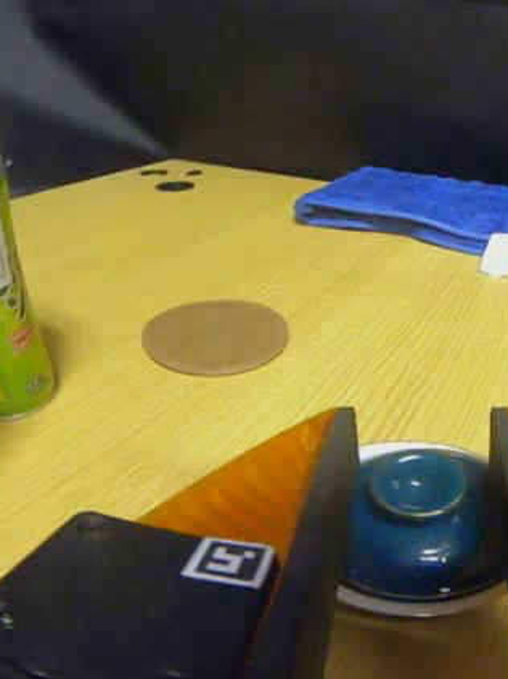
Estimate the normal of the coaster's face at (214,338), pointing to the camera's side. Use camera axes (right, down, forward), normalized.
(-0.03, -0.86, -0.52)
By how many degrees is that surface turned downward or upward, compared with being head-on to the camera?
Upward by 59°
